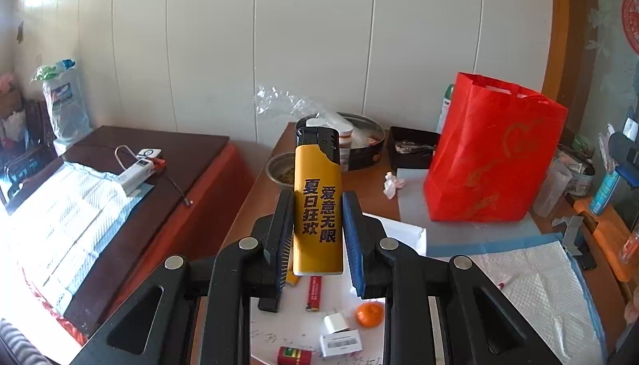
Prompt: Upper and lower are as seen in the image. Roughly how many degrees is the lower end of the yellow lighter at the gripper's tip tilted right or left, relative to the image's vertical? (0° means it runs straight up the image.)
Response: Right by 1°

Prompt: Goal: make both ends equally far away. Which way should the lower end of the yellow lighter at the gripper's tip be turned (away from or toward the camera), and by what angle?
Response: Turn it away from the camera by 14°

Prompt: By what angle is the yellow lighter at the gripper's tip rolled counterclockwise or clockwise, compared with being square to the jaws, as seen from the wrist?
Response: Counterclockwise by 1°

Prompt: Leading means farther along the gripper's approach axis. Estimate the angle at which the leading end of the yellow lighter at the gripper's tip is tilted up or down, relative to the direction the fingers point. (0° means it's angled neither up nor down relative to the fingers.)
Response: Up by 49°

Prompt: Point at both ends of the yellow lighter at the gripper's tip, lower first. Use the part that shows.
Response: column 319, row 276 and column 316, row 121

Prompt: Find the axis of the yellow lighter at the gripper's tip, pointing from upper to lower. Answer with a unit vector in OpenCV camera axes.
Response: x=0.02, y=0.96, z=-0.28

